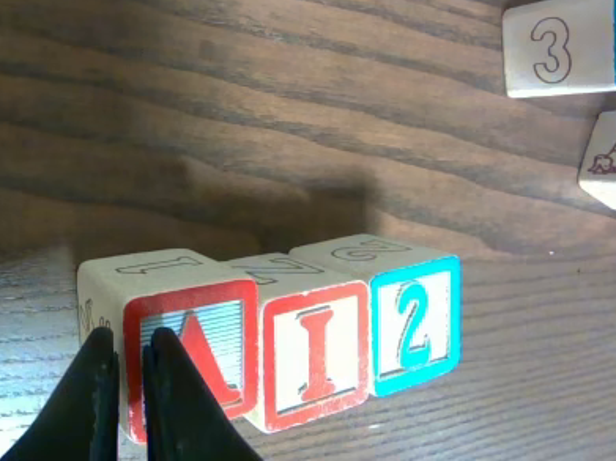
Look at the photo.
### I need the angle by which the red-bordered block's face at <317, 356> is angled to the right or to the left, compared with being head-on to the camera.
Right by 43 degrees.

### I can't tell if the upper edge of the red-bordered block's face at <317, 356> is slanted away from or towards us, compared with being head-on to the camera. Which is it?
Towards.

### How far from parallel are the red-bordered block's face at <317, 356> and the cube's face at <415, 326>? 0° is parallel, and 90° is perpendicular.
1 degree.

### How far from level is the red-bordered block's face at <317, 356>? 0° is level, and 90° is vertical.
1 degree.

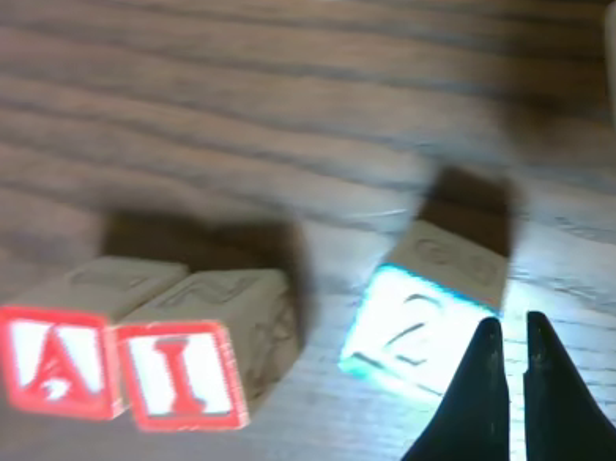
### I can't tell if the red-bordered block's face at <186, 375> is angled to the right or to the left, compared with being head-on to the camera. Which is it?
Left.

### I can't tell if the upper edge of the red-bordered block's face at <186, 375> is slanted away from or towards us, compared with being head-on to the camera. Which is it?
Towards.

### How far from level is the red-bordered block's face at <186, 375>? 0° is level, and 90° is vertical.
0 degrees.

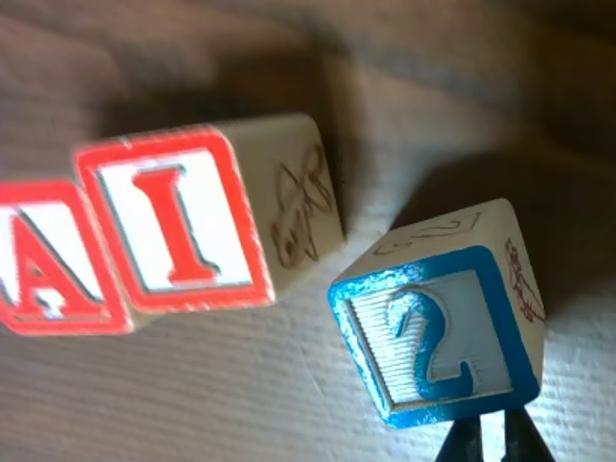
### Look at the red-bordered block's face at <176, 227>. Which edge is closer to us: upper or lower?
Upper.

